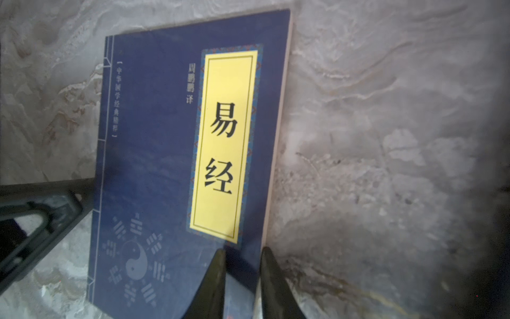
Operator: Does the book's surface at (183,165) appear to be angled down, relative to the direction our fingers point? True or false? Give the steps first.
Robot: Normal (right, down, forward): x=-0.33, y=0.01, z=-0.94
Fingers: x=-0.04, y=-0.45, z=0.89
Result: false
